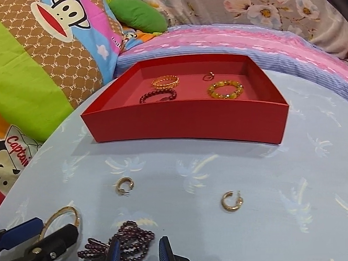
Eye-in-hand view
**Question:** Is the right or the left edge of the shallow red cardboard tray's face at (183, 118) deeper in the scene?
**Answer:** Left.

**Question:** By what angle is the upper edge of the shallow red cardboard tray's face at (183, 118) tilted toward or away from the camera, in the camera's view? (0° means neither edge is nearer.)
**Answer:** 35° toward.

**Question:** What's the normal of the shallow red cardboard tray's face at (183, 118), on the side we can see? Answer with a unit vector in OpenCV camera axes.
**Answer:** x=-0.17, y=0.62, z=-0.77

